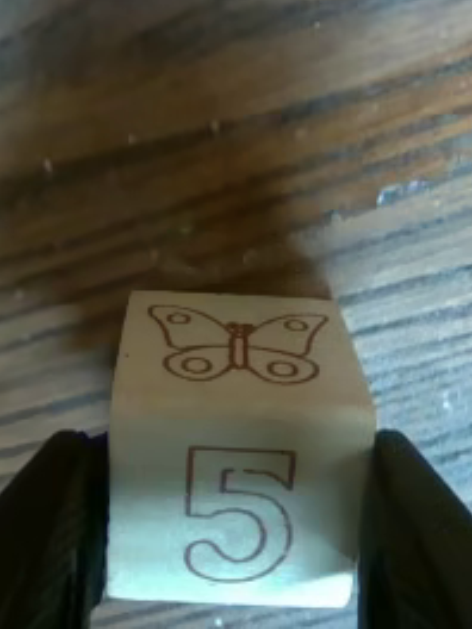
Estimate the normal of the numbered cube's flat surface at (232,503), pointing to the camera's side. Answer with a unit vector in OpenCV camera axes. (0.02, 0.35, -0.93)
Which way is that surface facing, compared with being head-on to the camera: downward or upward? down
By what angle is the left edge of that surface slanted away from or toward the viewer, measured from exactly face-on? toward by 1°
